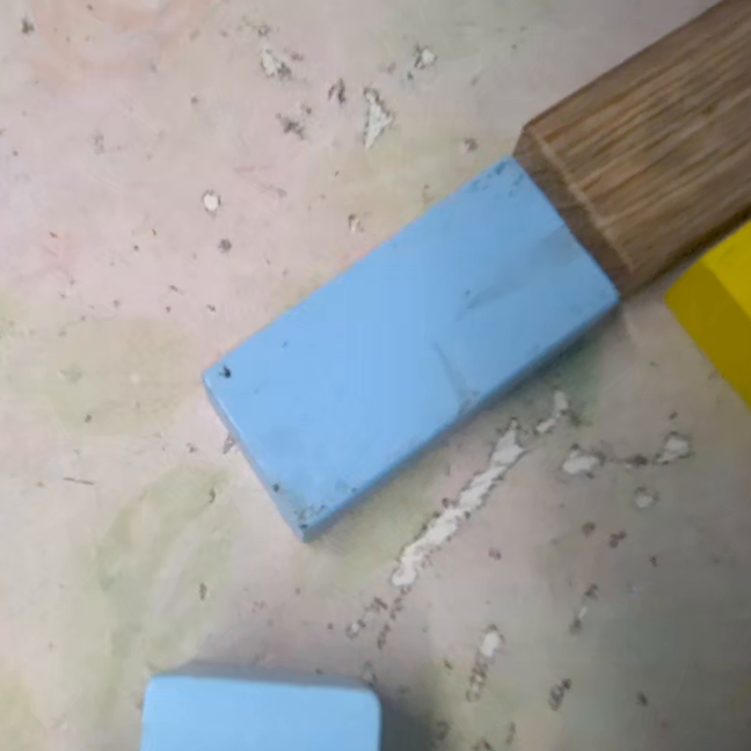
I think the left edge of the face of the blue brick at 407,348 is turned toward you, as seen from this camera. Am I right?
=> Yes.
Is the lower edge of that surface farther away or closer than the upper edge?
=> Closer.
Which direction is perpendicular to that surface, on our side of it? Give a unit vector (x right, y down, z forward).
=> (0.10, -0.29, -0.95)
